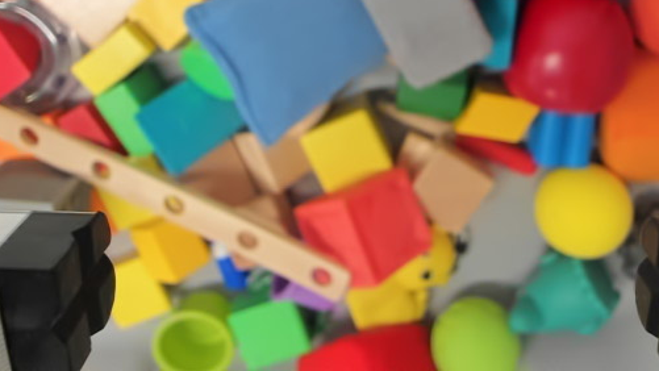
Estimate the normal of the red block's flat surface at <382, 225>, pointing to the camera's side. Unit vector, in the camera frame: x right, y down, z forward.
(0.51, -0.14, -0.85)

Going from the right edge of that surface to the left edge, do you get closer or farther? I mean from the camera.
Closer

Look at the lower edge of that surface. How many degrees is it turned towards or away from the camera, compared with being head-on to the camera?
7° towards

